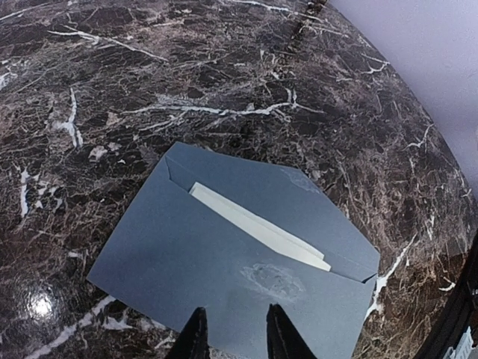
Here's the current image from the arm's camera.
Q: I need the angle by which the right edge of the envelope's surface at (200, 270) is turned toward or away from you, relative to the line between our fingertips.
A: away from me by 13°
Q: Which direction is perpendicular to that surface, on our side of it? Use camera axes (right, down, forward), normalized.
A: (0.23, -0.37, -0.90)
